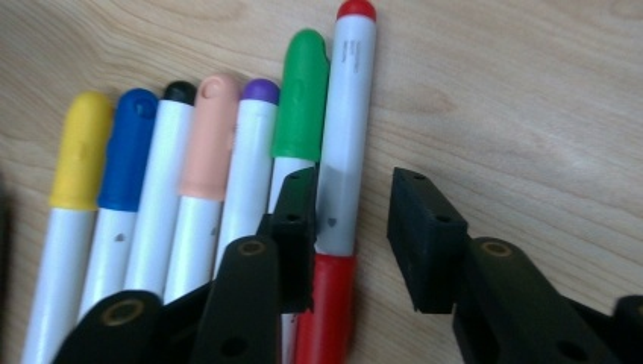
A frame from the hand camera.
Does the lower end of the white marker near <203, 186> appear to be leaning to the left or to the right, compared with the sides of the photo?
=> Left
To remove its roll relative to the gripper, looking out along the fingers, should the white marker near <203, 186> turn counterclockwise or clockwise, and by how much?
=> Turn it CCW by 9°
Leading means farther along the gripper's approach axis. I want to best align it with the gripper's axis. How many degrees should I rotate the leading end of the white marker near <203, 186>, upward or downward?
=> Turn it down by 69°
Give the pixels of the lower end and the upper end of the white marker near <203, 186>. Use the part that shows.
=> <183, 303> and <222, 74>
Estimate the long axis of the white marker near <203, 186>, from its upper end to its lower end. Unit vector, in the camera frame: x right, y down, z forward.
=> [-0.15, 0.99, -0.05]
